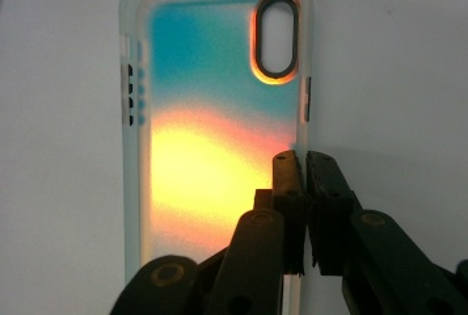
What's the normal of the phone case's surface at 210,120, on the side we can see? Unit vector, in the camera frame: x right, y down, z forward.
(-0.32, 0.12, -0.94)
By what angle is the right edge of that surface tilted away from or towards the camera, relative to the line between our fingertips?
towards the camera by 10°
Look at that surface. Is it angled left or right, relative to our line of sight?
left
